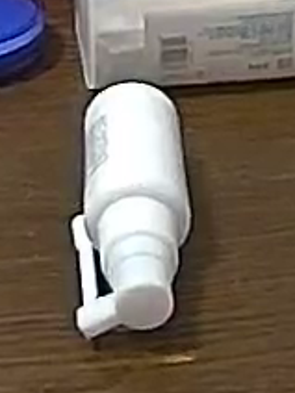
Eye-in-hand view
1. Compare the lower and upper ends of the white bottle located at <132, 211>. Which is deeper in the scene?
upper
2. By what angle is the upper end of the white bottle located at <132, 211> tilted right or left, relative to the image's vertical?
2 degrees right
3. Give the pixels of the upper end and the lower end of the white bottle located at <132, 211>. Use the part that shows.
<135, 82> and <128, 341>
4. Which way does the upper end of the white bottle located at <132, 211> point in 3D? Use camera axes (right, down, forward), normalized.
x=0.01, y=-0.66, z=0.75
